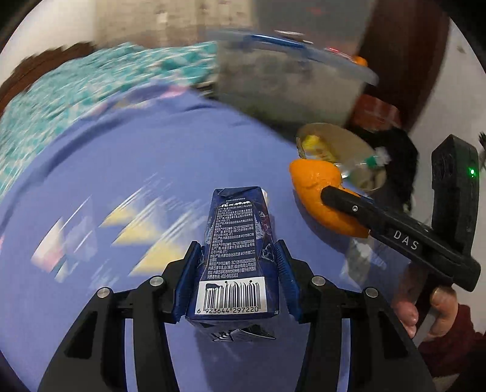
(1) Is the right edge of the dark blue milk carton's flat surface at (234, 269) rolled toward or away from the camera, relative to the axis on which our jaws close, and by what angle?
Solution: toward by 11°
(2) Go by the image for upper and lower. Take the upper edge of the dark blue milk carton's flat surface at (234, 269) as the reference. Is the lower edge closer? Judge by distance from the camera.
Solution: yep
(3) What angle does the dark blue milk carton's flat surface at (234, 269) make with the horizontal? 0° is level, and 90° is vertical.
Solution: 26°
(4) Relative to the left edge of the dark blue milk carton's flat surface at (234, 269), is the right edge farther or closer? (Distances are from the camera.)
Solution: closer
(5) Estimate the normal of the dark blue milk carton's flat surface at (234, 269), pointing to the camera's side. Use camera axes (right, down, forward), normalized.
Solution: (-0.16, -0.85, -0.50)
